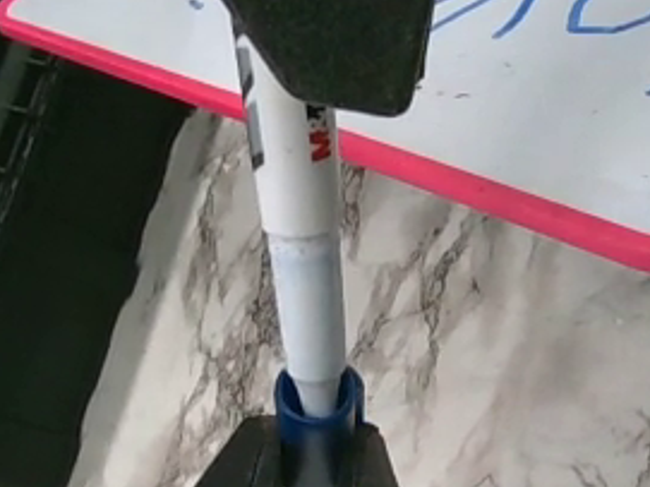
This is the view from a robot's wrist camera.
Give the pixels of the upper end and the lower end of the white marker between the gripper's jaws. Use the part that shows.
[270, 27] and [327, 415]
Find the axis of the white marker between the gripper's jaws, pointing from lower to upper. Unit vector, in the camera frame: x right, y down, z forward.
[-0.11, -0.82, -0.56]
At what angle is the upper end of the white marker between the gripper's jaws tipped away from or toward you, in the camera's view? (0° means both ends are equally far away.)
Toward by 34 degrees.
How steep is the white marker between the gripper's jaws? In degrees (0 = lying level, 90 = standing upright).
51 degrees.
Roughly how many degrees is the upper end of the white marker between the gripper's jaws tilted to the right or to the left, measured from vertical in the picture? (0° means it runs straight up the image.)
Left by 8 degrees.
